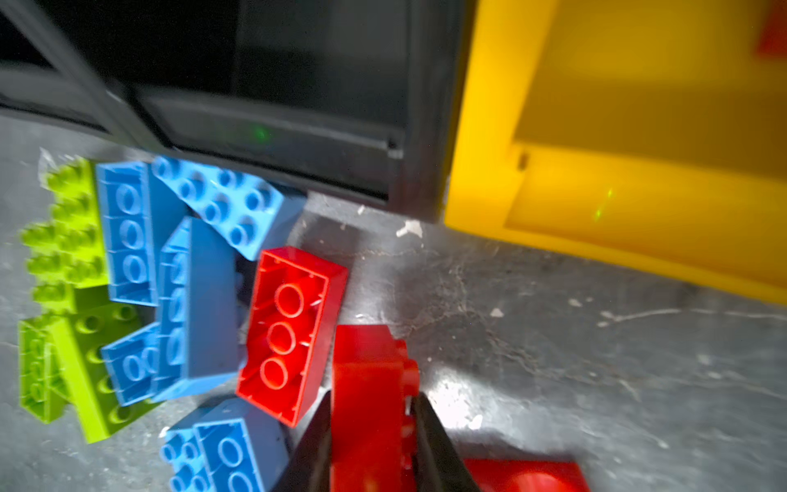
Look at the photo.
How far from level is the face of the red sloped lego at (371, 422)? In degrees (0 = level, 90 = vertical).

21°.

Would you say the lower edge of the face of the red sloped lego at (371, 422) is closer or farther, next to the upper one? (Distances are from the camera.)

Farther.

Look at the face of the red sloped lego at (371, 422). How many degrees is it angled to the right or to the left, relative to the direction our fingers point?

2° right.

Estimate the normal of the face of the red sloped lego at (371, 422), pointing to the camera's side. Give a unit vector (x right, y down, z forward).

(0.11, 0.15, -0.98)

